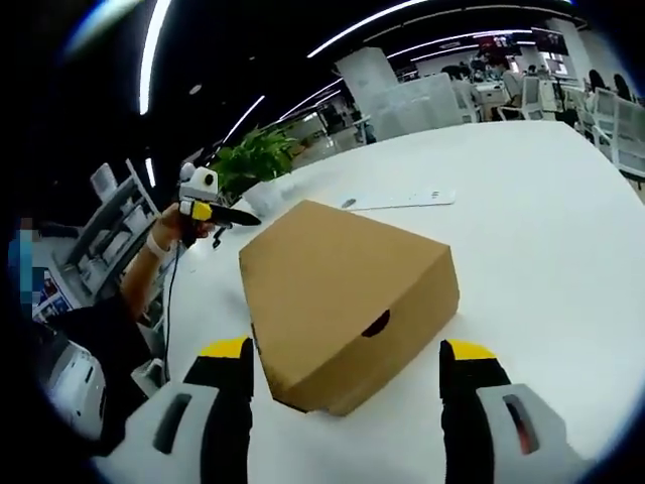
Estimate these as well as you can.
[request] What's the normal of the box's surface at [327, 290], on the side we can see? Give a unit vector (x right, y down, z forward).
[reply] (-0.49, -0.75, -0.45)
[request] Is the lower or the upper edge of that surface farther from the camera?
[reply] upper
